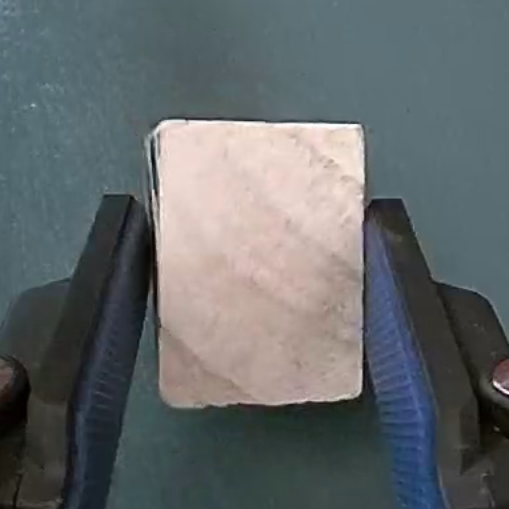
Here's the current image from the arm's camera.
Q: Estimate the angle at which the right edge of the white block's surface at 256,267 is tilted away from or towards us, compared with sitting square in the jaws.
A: Away from us by 2 degrees
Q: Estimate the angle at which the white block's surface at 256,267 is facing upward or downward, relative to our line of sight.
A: Downward by 10 degrees
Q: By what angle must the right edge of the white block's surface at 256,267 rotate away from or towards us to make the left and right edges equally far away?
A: Turn it towards us by 3 degrees
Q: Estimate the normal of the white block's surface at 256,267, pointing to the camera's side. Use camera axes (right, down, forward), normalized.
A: (0.05, 0.17, -0.98)
